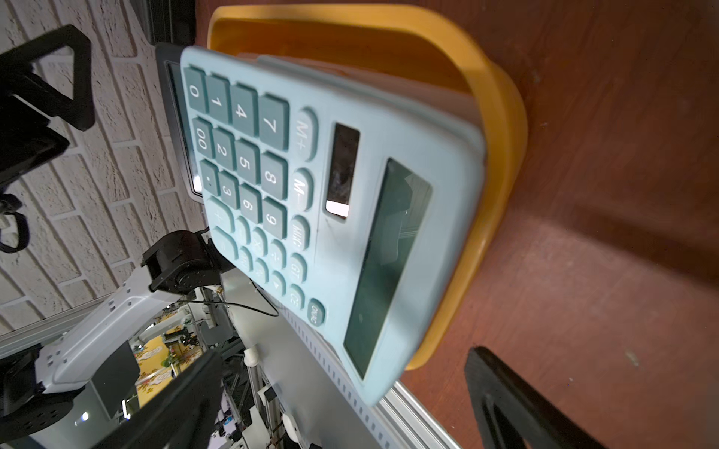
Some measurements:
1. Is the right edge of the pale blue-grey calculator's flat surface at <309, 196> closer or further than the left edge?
Closer
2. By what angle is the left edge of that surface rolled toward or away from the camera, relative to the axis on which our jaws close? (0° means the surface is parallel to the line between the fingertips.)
Away from the camera by 32°
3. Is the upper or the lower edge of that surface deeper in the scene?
The lower edge
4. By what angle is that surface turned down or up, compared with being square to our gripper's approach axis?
Up by 1°
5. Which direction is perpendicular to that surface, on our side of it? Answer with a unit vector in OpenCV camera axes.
x=-0.50, y=0.37, z=-0.78
